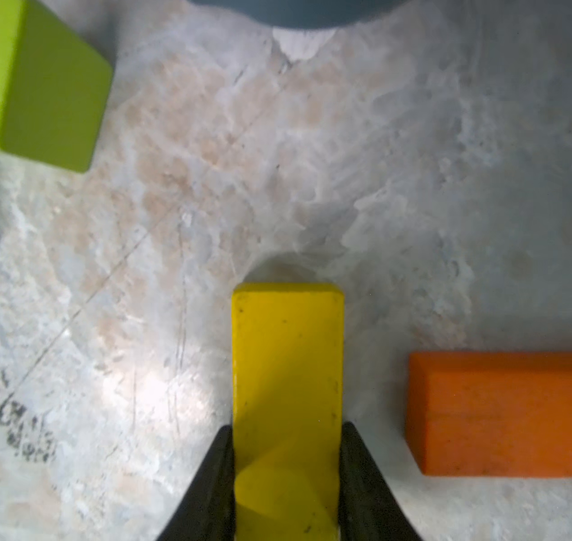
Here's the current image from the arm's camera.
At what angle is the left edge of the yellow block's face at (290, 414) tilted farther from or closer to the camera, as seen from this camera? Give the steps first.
Normal (right, down, forward): (0.04, 0.07, -1.00)
Result: Closer to the camera by 3°.
